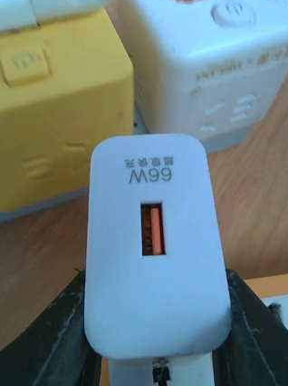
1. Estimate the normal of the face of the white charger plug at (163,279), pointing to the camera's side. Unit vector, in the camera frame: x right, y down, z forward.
x=-0.01, y=-0.44, z=-0.90
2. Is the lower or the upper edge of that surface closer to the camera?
The lower edge
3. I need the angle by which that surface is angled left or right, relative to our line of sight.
3 deg right
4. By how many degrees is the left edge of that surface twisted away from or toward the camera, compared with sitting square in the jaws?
2 deg toward the camera
